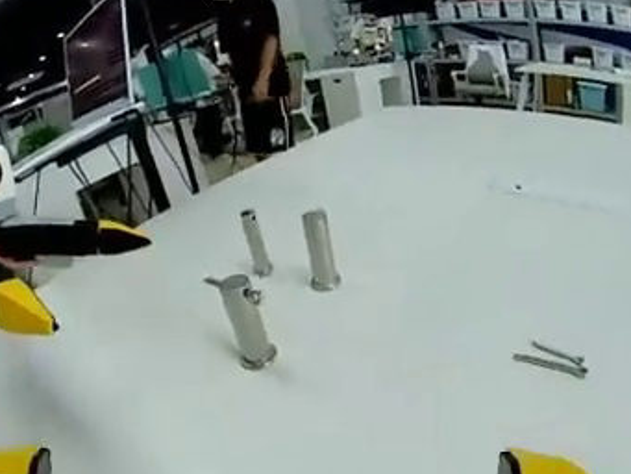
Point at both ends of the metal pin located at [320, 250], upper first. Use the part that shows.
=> [312, 210] and [327, 290]
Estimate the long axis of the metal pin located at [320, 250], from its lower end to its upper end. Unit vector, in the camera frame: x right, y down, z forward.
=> x=-0.17, y=-0.89, z=-0.42
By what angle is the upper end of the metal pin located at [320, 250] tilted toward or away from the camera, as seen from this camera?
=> toward by 27°
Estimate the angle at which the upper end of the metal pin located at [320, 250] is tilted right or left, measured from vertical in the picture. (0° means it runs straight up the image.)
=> left by 11°
